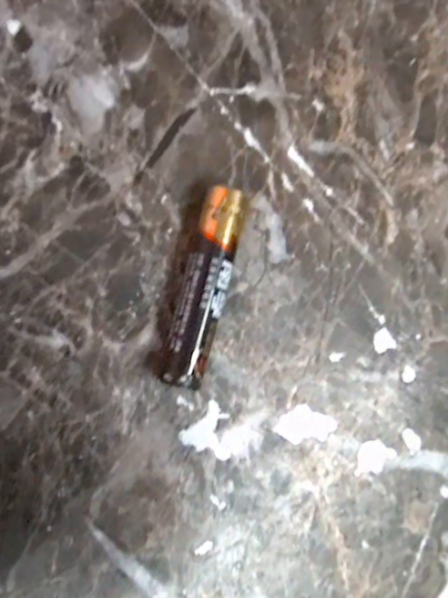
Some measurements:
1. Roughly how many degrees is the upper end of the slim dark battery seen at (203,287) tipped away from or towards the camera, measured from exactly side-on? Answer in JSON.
{"direction": "away", "degrees": 6}
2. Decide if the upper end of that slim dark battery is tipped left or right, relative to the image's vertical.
right
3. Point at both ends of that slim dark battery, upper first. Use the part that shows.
(229,187) and (178,386)
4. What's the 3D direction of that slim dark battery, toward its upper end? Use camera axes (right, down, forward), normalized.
x=0.26, y=-0.96, z=0.10
